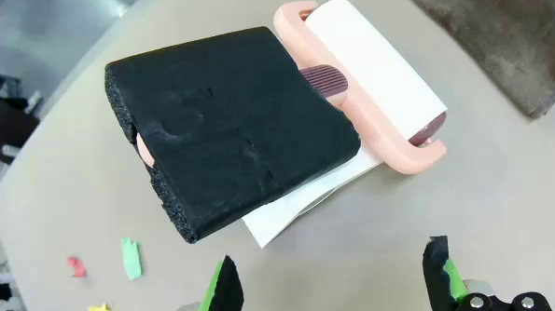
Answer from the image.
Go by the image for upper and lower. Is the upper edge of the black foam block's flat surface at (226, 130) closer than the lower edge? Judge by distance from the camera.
Nope.

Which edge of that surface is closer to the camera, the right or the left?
The left edge.

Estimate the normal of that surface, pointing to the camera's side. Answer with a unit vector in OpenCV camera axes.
[0.30, -0.45, -0.84]

